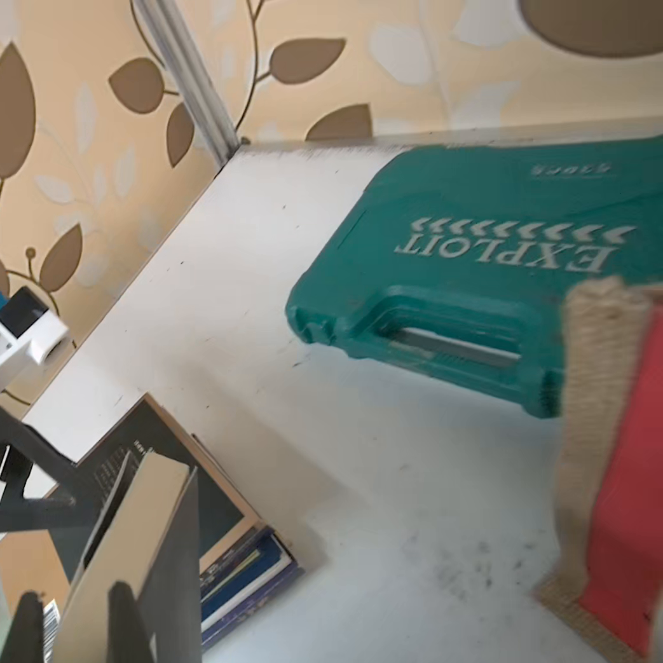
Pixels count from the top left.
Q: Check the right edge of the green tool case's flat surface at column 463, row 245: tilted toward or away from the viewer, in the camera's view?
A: Toward
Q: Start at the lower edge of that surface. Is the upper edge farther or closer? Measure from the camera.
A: Farther
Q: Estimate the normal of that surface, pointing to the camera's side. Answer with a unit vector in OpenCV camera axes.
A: (-0.28, -0.58, -0.77)
